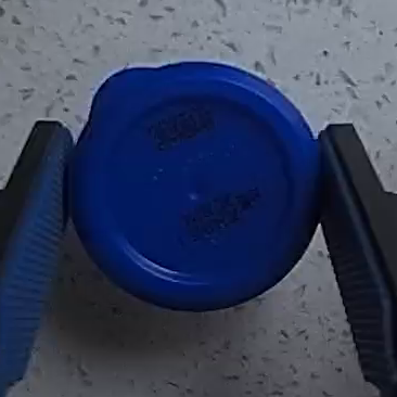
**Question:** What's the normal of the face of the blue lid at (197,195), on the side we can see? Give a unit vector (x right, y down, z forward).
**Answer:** [0.03, 0.19, -0.98]

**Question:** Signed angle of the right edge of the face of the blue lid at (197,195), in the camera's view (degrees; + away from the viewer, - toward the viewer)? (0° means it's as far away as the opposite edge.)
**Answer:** 2

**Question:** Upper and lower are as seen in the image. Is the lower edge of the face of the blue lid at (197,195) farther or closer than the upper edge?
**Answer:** farther

